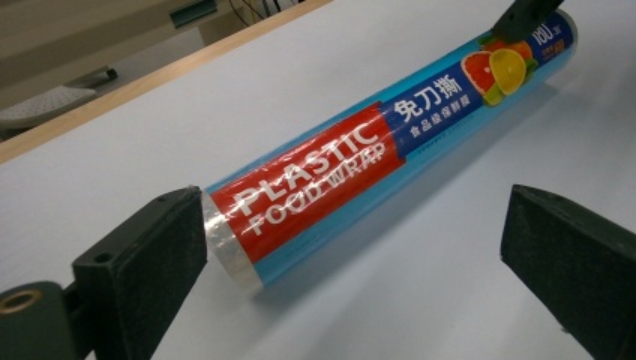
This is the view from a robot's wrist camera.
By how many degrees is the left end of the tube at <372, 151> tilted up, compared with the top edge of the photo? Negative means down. -33
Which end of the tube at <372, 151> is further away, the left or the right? right
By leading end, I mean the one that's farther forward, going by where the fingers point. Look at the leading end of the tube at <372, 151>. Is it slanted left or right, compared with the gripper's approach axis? right
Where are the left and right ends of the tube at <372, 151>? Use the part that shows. <213, 255> and <572, 20>
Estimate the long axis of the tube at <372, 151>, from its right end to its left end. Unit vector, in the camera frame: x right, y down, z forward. [-0.79, 0.51, -0.33]
